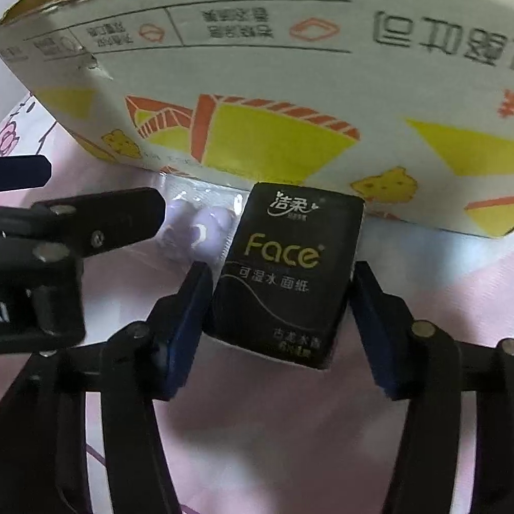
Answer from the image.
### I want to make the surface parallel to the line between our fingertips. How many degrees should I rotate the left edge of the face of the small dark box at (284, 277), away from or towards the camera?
Turn it towards the camera by 6 deg.

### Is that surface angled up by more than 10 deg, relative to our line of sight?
Yes.

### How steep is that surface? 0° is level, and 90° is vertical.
4 deg.

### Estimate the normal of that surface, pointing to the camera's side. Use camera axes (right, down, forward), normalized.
[-0.17, -0.37, -0.91]

